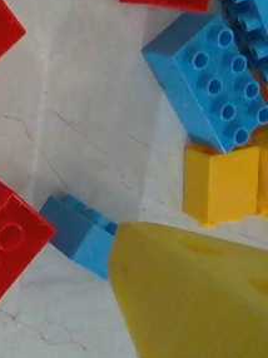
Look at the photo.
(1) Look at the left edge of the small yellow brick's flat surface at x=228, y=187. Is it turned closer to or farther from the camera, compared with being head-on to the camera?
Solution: closer to the camera
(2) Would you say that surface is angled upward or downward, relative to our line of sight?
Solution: downward
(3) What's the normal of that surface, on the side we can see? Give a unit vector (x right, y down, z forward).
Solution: [0.64, 0.34, -0.69]
